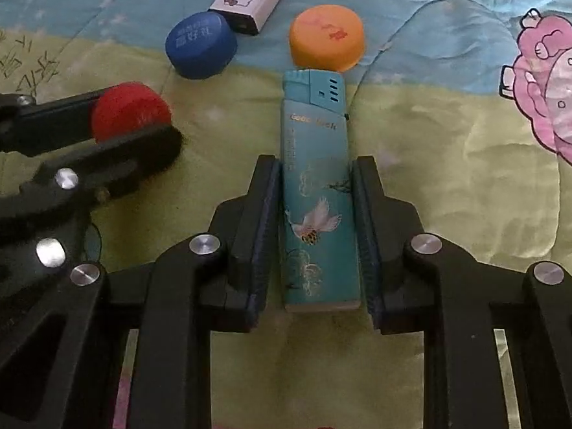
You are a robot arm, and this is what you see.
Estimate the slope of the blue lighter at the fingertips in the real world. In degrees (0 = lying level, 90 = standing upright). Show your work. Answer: Ends: lower column 320, row 311; upper column 310, row 69
Axis, upper to lower (right, down, forward): [0.01, 0.96, -0.27]
Up: [-0.18, -0.29, -0.94]
Result: 1°
